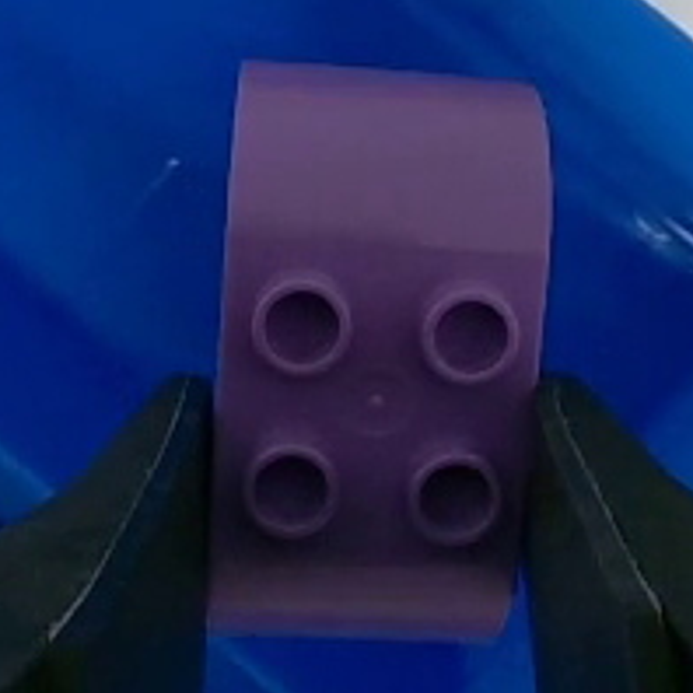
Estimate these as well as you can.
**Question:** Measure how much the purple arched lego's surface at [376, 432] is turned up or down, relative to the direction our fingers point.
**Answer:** Up by 40 degrees.

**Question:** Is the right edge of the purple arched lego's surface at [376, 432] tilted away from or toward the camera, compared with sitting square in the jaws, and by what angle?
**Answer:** Away from the camera by 3 degrees.

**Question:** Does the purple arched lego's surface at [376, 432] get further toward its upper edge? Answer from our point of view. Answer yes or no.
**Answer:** No.

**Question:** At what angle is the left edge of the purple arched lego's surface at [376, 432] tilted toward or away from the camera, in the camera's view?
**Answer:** Toward the camera by 3 degrees.

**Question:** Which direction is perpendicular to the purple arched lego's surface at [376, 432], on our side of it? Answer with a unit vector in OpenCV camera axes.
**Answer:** (0.03, 0.25, -0.97)

